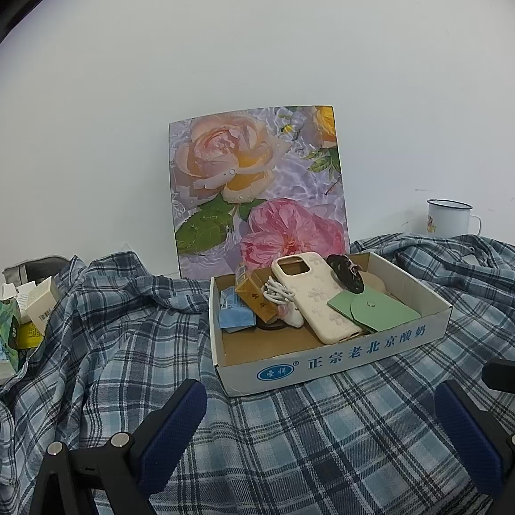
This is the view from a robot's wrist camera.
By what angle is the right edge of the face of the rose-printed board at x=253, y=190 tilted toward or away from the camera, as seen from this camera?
0 degrees
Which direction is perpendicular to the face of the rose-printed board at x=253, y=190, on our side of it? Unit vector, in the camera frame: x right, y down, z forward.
x=0.02, y=0.04, z=-1.00
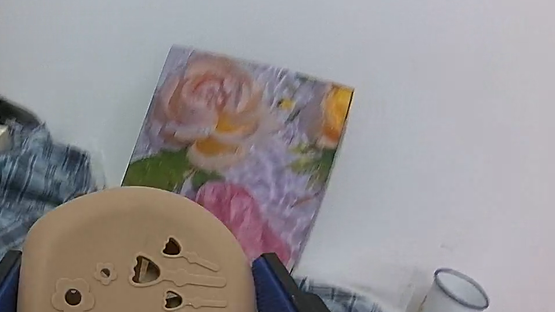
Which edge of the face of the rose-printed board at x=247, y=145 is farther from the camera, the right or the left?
the left edge
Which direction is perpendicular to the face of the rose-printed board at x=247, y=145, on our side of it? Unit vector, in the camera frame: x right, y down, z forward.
x=-0.14, y=-0.16, z=-0.98
